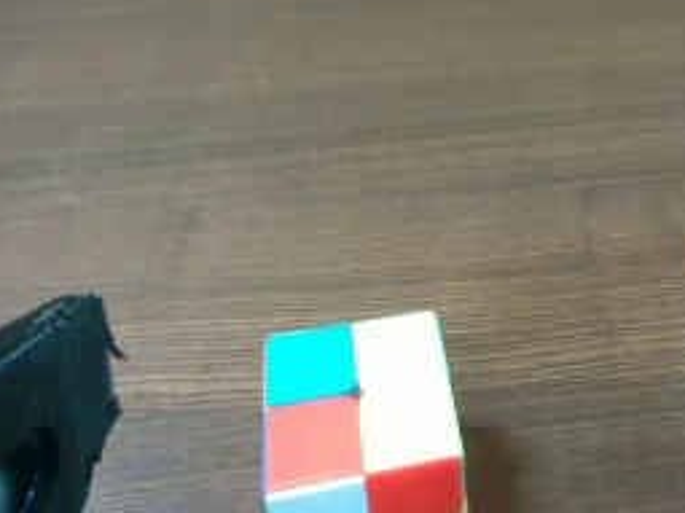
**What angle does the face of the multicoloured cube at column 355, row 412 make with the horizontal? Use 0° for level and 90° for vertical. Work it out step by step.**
Normal (right, down, forward): [-0.09, -0.72, -0.68]
Up: [-0.10, -0.72, -0.68]
Result: 0°

